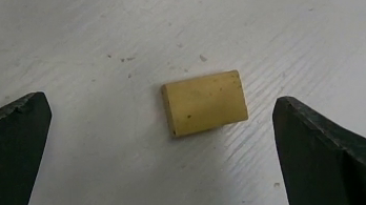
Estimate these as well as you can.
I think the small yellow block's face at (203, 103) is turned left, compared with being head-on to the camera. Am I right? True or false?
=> False
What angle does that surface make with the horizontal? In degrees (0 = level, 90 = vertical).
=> 2°
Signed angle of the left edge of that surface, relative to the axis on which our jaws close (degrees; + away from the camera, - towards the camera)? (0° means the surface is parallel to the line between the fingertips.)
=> -11
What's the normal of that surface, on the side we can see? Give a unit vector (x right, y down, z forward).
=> (0.21, -0.03, -0.98)
